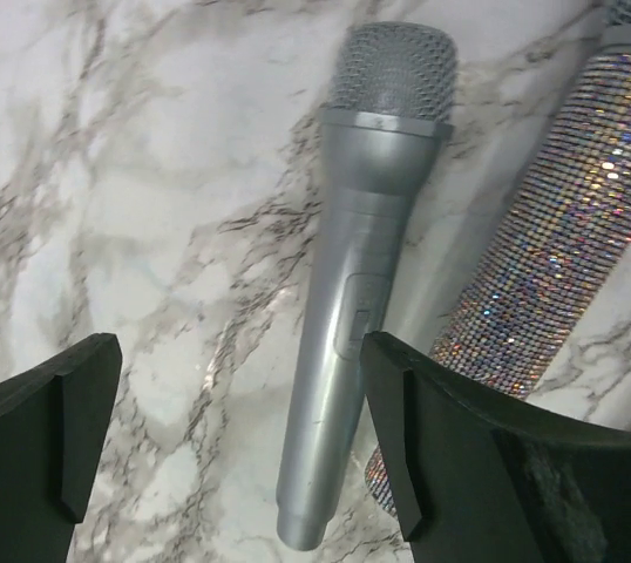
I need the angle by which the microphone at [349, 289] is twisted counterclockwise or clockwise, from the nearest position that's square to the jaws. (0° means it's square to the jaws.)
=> clockwise by 8 degrees
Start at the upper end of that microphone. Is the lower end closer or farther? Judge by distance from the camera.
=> farther
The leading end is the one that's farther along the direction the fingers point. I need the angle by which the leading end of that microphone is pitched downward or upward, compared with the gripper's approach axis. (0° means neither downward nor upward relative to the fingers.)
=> upward by 62 degrees
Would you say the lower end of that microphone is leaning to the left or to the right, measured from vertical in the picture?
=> to the left
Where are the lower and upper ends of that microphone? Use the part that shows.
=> [295, 549] and [402, 22]
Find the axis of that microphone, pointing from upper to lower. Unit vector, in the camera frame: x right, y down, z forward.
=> [-0.16, 0.92, 0.36]
